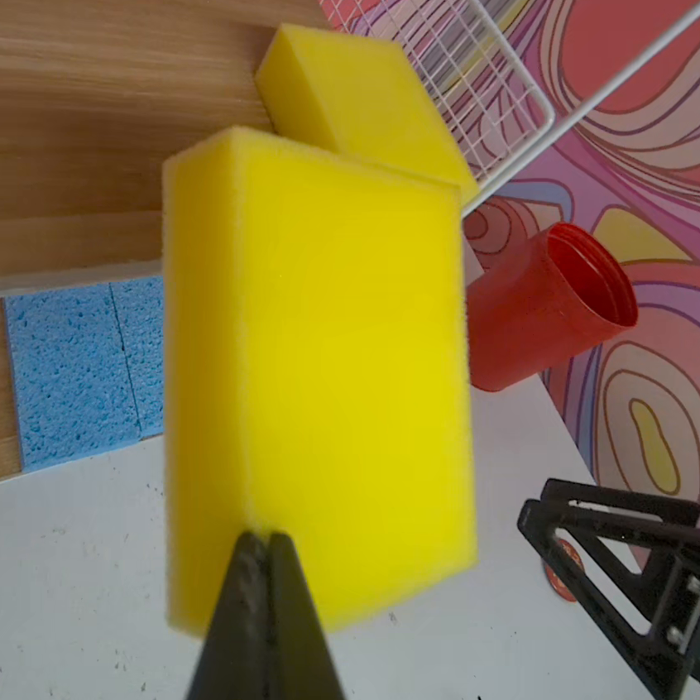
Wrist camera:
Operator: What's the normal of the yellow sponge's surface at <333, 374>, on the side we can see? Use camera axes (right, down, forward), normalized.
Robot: x=0.68, y=0.00, z=-0.73
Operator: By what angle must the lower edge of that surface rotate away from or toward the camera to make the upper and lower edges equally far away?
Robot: Turn it 2° toward the camera.
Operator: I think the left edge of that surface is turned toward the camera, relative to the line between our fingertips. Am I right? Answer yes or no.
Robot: Yes.
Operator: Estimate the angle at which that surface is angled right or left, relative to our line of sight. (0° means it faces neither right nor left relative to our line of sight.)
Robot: 42° right.
